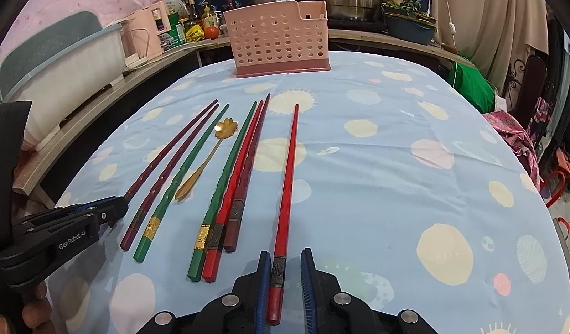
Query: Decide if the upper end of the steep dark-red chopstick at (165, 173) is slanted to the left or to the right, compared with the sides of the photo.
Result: Right.
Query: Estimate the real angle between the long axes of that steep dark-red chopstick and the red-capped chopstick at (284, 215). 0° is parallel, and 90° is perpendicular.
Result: 3°.
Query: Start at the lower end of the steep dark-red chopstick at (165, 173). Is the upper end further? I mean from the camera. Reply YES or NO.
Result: YES
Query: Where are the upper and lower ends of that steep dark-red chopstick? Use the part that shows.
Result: (218, 104) and (123, 250)
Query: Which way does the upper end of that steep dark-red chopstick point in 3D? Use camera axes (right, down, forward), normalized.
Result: [0.13, -0.65, 0.75]
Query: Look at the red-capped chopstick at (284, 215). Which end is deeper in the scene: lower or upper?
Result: Upper.
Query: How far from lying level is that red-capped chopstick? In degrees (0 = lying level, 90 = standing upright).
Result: 1°.
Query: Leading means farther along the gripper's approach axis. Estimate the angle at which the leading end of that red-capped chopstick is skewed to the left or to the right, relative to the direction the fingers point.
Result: Right by 6°.
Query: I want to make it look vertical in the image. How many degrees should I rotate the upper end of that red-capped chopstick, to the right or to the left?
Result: Turn it left by 6°.
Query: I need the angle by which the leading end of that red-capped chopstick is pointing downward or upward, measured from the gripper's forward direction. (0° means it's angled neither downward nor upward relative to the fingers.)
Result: Up by 35°.
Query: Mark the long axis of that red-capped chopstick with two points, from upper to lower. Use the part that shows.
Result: (297, 104) and (272, 325)
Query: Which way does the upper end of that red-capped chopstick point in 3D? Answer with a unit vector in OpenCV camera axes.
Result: [0.09, -0.65, 0.76]
